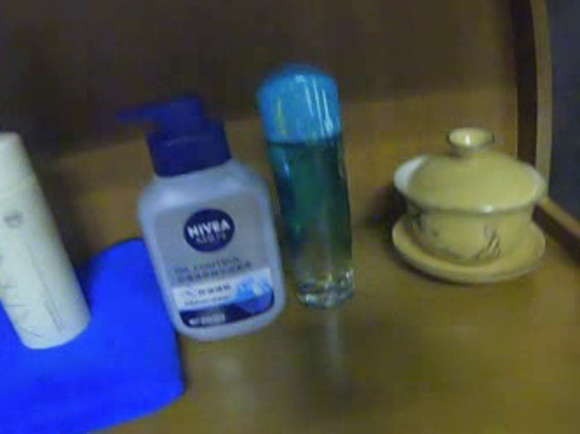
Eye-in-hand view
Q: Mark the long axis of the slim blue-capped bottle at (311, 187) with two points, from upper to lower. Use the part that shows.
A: (289, 66) and (326, 309)
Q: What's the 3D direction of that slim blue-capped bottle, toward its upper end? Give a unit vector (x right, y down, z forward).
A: [-0.12, -0.86, -0.49]
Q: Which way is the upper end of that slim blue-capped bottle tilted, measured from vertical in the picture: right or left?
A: Left.
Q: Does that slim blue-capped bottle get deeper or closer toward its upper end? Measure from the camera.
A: Closer.
